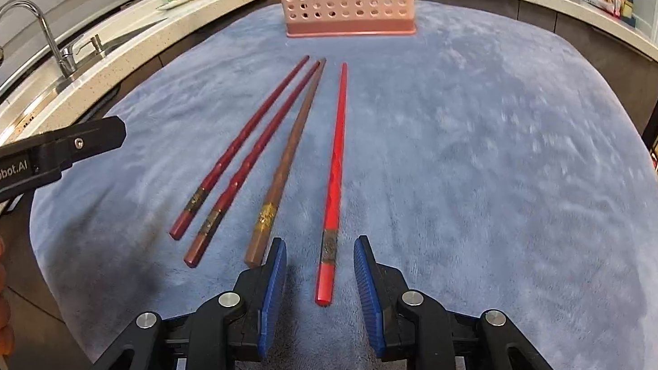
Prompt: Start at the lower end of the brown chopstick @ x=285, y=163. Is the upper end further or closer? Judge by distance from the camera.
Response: further

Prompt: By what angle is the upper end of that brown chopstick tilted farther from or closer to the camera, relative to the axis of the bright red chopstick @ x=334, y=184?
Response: 1° closer

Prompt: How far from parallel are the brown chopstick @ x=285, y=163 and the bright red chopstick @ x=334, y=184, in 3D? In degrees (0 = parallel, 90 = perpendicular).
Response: 4°

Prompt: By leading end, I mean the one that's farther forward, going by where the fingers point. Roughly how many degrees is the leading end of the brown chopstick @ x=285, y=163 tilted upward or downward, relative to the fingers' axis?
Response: 34° up

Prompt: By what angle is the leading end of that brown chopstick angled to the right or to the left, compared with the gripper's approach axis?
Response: 11° right

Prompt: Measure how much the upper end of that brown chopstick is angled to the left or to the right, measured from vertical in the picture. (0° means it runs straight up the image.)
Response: 19° right

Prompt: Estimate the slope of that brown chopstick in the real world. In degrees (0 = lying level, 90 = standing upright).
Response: 1°

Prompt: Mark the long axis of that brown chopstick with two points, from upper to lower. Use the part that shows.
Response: x=323, y=59 and x=250, y=267

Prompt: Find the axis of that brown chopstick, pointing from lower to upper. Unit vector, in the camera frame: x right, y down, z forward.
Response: [0.14, -0.75, 0.64]

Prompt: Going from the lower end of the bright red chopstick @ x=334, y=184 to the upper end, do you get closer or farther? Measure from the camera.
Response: farther

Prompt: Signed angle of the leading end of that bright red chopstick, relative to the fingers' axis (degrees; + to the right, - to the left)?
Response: 7

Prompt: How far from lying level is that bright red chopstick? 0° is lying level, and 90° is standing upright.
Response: 1°

